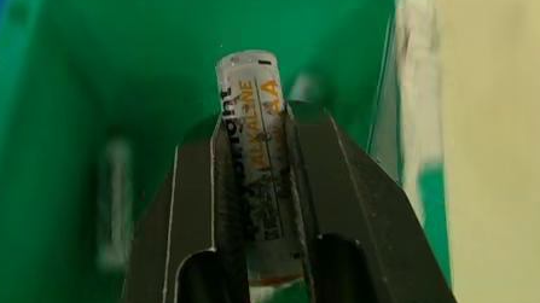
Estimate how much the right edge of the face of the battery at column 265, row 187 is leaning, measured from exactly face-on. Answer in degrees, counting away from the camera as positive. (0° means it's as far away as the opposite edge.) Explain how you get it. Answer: Normal (right, down, forward): [0.06, -0.26, -0.96]
Result: 3
